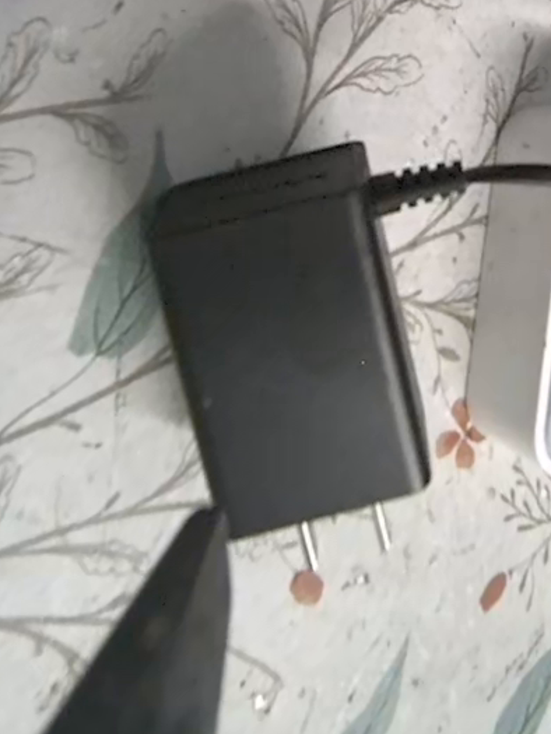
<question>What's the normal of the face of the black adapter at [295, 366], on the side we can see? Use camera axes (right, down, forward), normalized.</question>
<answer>[-0.08, 0.47, -0.88]</answer>
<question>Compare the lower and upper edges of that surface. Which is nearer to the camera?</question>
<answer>Upper</answer>
